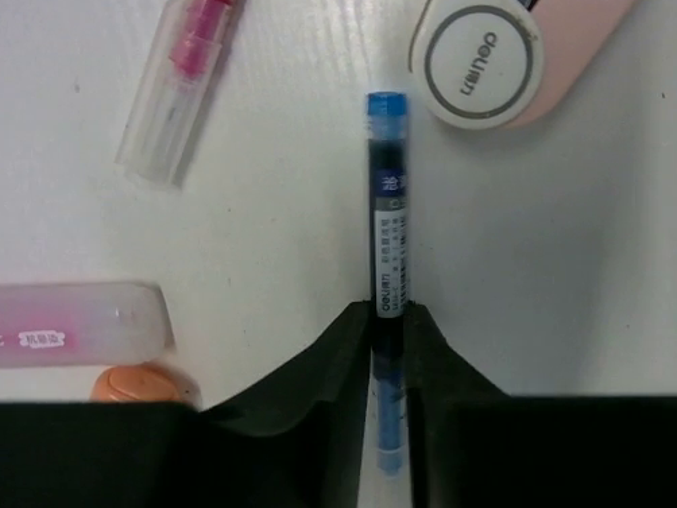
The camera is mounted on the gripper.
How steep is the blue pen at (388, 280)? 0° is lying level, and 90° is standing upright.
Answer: 0°.
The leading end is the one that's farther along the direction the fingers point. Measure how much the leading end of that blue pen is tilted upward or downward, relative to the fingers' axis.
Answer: Up by 61°.
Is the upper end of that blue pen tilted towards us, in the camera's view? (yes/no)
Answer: Yes.
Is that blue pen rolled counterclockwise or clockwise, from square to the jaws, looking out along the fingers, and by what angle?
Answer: CW by 2°.
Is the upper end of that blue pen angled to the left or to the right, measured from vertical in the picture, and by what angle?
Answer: 0°.
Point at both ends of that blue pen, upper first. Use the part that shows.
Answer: (388, 93) and (387, 475)
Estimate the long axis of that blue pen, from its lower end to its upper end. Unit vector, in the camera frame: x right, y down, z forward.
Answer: (-0.03, -0.93, -0.36)
